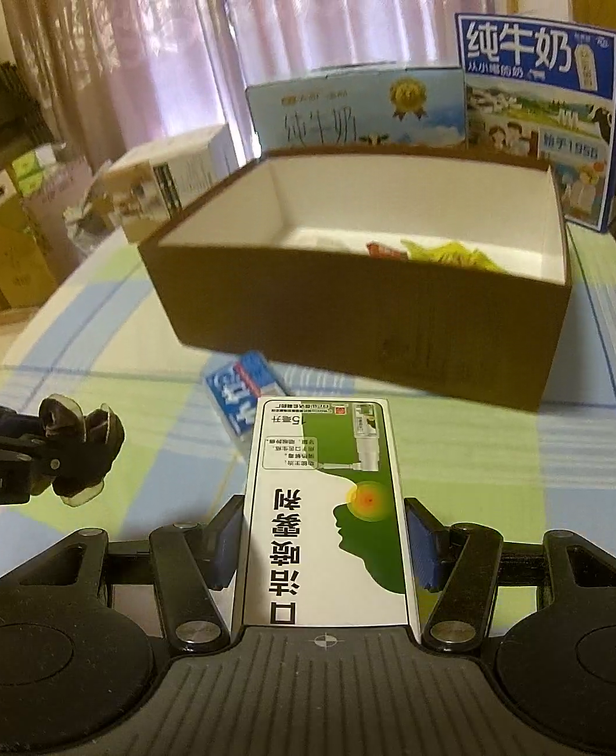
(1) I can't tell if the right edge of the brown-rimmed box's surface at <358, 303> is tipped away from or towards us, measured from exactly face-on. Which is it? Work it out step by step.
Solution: Normal (right, down, forward): (-0.40, 0.71, -0.58)
Result: towards us
